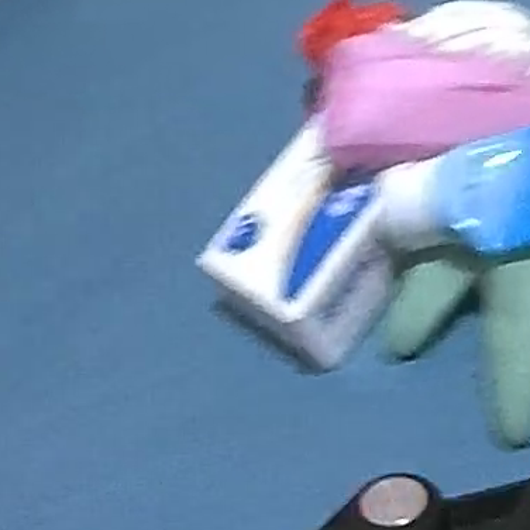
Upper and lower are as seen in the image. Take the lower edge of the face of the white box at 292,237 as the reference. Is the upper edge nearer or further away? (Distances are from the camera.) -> further away
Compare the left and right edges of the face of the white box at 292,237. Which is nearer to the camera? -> the right edge
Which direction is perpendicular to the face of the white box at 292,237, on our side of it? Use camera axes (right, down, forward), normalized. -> [-0.42, -0.55, -0.72]
